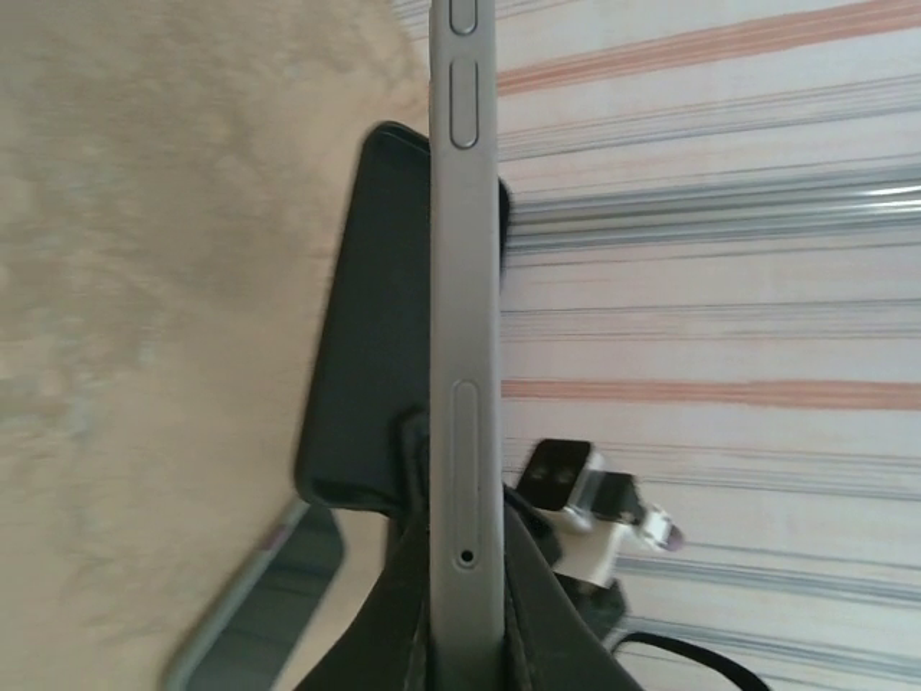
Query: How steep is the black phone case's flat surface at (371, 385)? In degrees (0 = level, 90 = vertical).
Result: 26 degrees
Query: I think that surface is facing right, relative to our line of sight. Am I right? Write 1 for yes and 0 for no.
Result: 1
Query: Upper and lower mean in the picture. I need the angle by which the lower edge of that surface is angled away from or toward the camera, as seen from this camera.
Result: 4 degrees toward
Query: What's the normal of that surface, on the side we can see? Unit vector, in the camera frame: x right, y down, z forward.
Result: x=0.70, y=-0.11, z=-0.71
